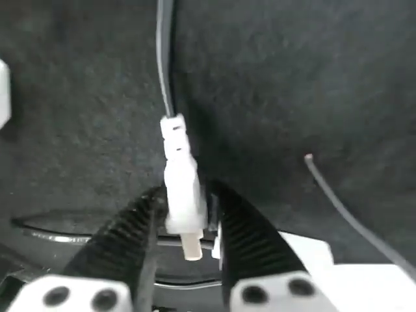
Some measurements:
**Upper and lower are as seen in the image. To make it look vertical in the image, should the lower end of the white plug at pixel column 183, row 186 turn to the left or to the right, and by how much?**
turn it 8° left

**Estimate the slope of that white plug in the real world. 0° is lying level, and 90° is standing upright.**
15°

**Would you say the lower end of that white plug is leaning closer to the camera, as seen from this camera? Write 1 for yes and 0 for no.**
0

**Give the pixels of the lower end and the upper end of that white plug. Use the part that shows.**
column 194, row 260 and column 172, row 115

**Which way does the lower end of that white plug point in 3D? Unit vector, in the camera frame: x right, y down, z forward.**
x=0.09, y=0.89, z=0.45

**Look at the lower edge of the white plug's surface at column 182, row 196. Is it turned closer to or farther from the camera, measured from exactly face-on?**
farther

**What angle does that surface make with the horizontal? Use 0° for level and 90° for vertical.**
18°

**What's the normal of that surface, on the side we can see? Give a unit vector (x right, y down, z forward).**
x=-0.01, y=0.44, z=-0.90

